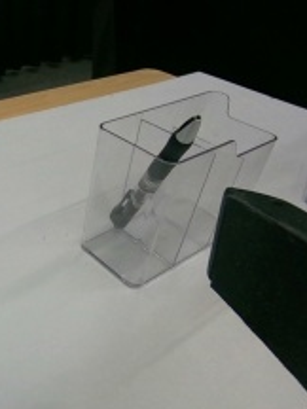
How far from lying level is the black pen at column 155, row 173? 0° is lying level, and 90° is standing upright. 68 degrees
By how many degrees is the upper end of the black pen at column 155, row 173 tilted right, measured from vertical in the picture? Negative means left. 39
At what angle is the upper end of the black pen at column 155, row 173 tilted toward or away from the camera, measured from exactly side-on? toward by 40 degrees
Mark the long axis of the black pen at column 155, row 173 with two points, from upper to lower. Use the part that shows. column 200, row 117 and column 114, row 224
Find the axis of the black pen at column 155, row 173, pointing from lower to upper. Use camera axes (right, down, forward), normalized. (0.48, -0.57, -0.67)
